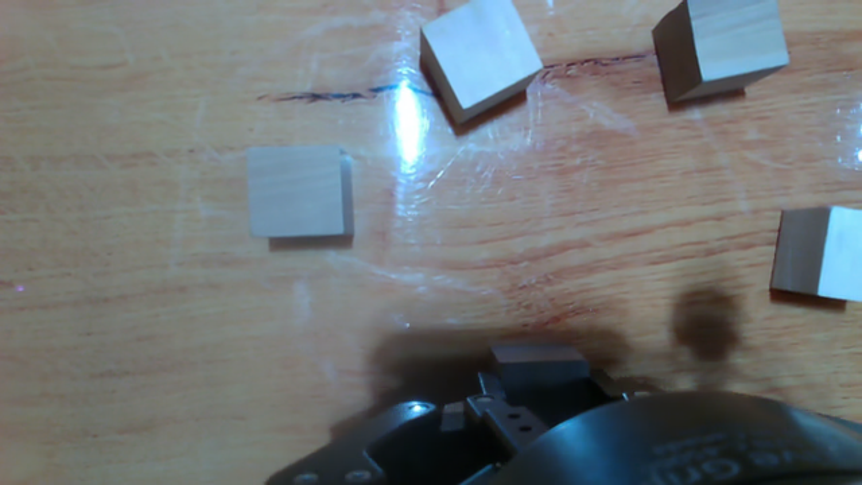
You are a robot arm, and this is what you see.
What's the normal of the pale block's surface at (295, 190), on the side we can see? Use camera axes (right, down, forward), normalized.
(0.00, 0.02, -1.00)
